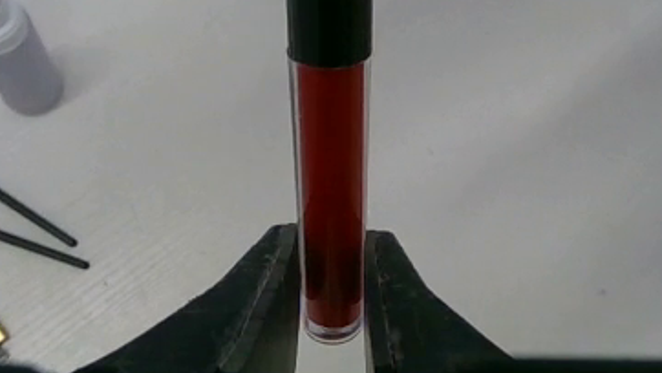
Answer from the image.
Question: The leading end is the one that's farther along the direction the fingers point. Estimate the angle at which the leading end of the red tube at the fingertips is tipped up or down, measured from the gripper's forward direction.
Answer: Up by 75 degrees

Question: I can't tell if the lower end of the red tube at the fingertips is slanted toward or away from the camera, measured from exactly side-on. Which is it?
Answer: Away from the camera

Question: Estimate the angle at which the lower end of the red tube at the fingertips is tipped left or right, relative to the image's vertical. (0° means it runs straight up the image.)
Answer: Right by 1 degree

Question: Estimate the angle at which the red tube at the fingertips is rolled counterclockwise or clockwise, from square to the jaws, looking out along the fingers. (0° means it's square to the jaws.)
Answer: 0 degrees

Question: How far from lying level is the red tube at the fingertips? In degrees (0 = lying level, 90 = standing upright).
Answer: 51 degrees

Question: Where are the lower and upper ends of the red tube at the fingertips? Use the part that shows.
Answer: 336,342 and 330,62

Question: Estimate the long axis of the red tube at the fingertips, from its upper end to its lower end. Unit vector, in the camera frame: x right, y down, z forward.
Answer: [0.02, 0.79, 0.61]

